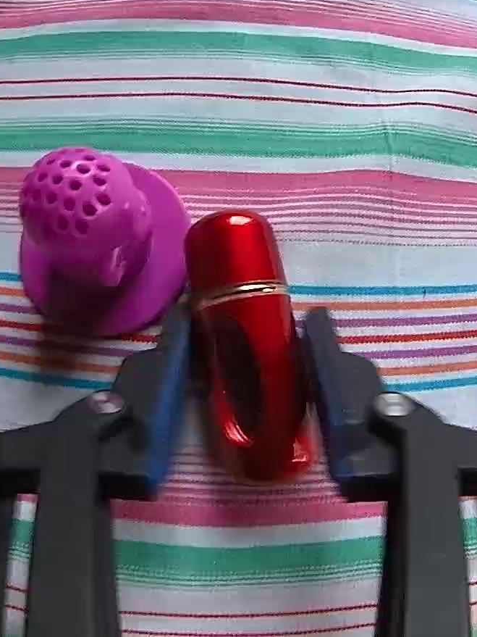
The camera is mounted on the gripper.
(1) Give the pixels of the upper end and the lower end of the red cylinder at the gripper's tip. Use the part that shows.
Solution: (229, 210) and (268, 481)
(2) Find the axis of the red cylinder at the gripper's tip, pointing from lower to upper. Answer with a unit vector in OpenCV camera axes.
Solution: [-0.13, -0.98, 0.16]
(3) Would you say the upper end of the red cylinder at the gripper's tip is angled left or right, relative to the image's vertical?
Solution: Left
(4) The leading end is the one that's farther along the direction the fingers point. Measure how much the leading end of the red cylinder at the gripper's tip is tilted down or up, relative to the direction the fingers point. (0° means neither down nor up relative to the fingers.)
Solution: Up by 51 degrees
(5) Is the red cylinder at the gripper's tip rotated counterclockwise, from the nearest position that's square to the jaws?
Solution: Yes
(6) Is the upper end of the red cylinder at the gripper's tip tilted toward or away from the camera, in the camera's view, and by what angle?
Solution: Away by 6 degrees
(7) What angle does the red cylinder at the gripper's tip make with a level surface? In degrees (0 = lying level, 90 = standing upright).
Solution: 1 degree
